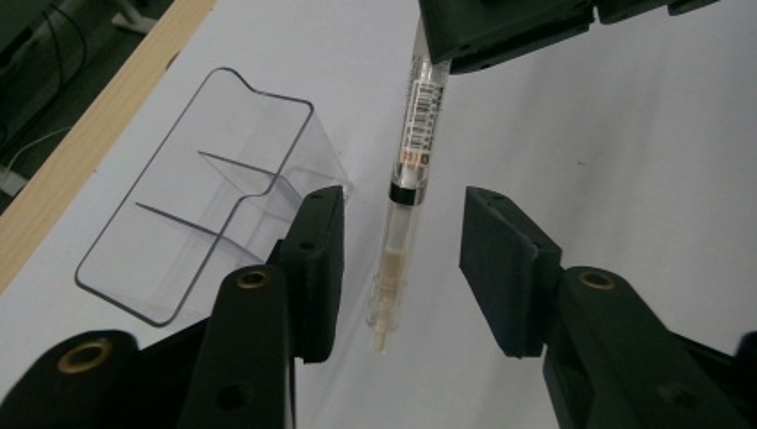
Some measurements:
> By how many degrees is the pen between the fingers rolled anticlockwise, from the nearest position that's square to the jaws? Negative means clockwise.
-9
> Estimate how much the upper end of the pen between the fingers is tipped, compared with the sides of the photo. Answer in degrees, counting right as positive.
10
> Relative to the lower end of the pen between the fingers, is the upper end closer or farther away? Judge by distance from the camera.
closer
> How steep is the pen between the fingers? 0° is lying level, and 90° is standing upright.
33 degrees
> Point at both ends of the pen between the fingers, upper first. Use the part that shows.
(437,20) and (379,349)
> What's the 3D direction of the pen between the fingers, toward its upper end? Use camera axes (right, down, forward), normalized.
(0.16, -0.97, -0.20)
